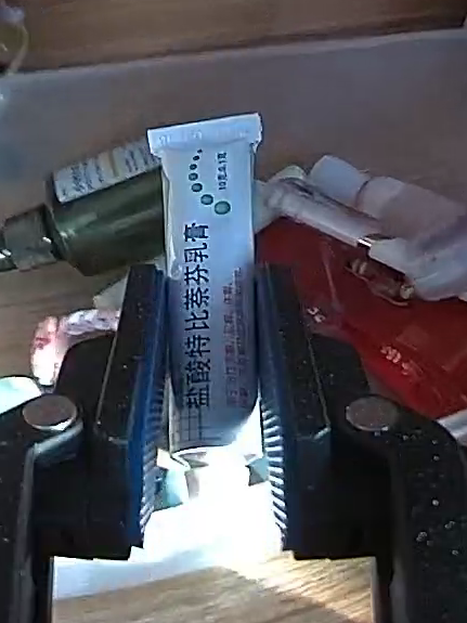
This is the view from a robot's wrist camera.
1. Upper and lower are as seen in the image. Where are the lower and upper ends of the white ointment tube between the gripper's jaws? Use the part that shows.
(210, 450) and (213, 112)
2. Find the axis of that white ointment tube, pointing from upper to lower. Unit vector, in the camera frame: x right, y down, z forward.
[0.01, 0.93, -0.36]
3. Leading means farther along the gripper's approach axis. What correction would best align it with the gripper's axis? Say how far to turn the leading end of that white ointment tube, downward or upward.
Turn it 37 deg down
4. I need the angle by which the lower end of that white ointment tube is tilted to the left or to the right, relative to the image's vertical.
1 deg left
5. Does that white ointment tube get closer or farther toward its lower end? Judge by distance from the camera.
Closer
